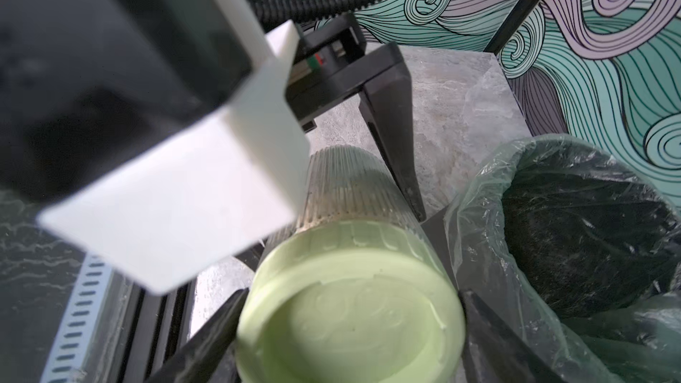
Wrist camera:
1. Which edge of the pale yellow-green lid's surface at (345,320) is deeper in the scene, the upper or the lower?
lower
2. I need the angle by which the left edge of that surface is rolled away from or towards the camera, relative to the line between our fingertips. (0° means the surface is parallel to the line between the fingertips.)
towards by 6°
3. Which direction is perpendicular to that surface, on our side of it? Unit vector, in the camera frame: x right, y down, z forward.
x=0.06, y=0.45, z=-0.89
